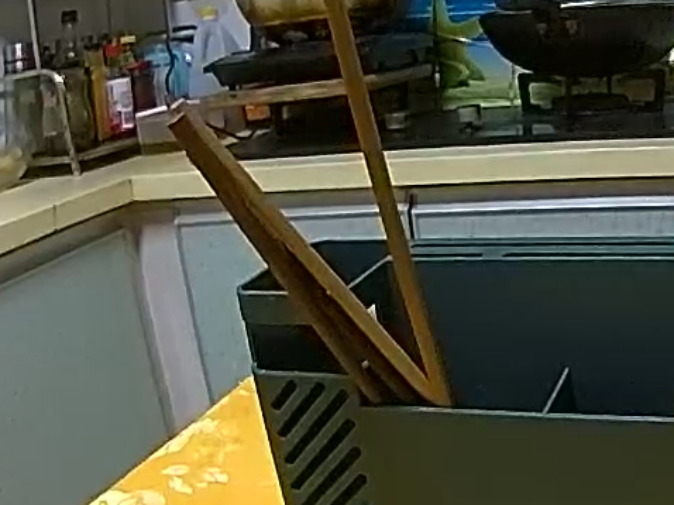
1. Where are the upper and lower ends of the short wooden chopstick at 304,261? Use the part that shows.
178,116 and 435,402
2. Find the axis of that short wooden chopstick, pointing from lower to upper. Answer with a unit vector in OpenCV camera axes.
(-0.63, -0.70, -0.33)
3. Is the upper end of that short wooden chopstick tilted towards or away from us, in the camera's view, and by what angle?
19° towards.
